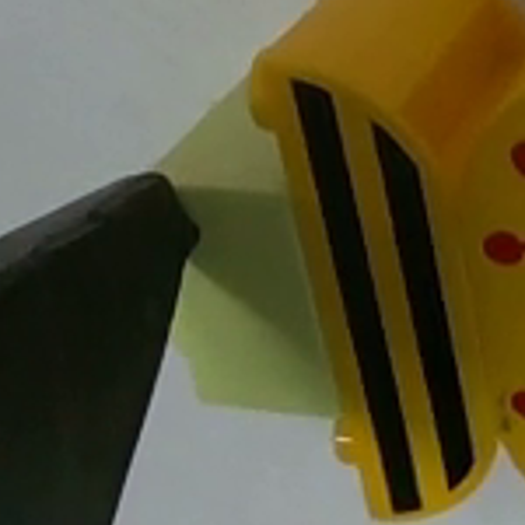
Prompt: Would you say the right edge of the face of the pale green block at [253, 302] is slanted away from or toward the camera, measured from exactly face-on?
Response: Toward

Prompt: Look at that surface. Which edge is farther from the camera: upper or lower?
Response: Lower

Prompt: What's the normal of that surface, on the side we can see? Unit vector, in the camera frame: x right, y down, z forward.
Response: (-0.55, 0.54, -0.64)

